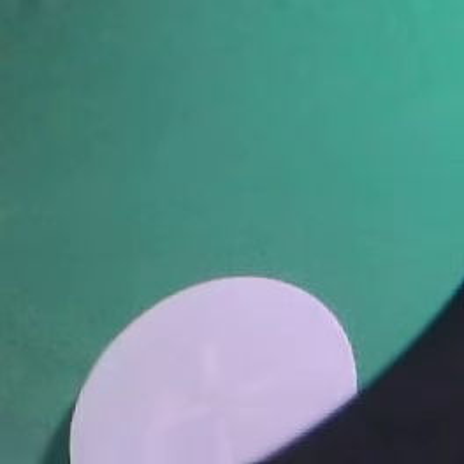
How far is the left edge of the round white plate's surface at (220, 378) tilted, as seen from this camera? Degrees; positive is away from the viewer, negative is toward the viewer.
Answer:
15
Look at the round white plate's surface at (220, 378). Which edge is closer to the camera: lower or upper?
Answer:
lower
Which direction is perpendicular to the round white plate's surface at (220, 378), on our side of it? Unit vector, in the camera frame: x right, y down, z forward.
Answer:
x=-0.23, y=-0.51, z=-0.83
